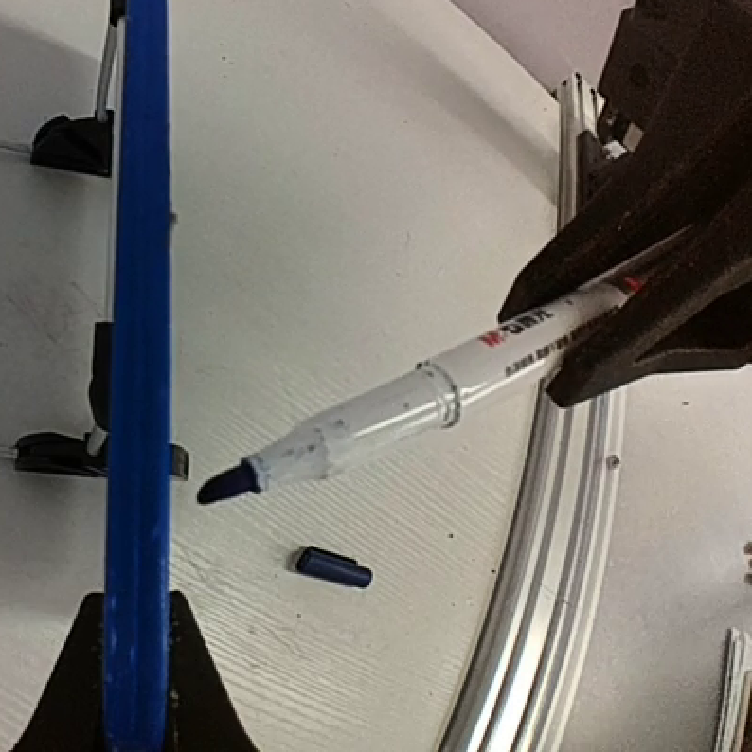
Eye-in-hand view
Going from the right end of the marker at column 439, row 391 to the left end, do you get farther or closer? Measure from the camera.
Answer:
Closer
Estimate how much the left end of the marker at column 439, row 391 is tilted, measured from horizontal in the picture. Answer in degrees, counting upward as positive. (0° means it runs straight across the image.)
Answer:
-28
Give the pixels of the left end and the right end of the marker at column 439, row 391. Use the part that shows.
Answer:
column 200, row 502 and column 667, row 256
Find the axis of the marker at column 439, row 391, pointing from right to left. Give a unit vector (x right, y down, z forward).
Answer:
[-0.79, 0.35, -0.50]
